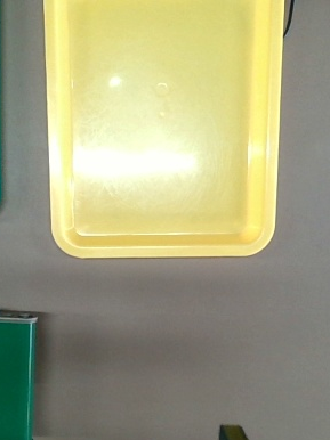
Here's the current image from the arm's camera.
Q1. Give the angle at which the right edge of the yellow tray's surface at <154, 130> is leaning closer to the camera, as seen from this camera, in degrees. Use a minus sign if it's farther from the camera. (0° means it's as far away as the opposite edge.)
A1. -6

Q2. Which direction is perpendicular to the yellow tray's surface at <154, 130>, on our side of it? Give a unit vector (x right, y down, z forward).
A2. [0.13, 0.03, -0.99]

